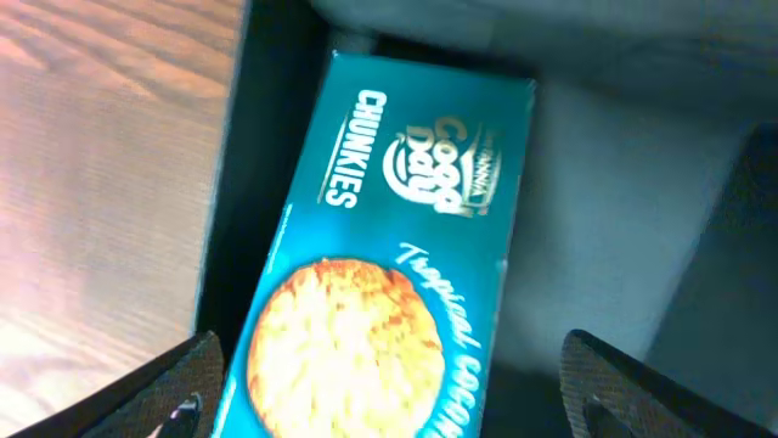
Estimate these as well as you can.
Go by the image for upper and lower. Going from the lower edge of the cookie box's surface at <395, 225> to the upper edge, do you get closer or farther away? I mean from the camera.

farther away

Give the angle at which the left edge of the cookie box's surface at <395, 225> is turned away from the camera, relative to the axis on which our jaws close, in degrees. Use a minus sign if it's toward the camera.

3

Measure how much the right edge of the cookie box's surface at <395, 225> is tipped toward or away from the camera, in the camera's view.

toward by 2°

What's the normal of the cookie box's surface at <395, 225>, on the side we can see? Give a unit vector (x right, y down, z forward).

(-0.05, -0.26, -0.96)

